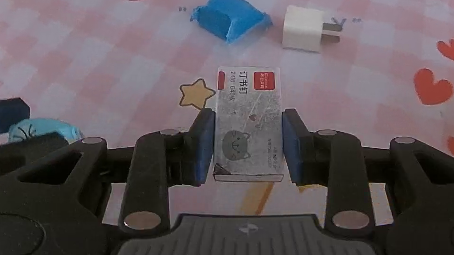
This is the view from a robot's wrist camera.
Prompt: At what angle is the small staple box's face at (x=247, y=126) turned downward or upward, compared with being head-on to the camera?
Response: upward by 23°

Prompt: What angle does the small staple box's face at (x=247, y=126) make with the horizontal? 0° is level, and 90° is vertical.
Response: 5°

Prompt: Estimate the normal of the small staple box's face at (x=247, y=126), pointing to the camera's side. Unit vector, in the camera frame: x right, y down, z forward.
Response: [-0.03, -0.39, -0.92]

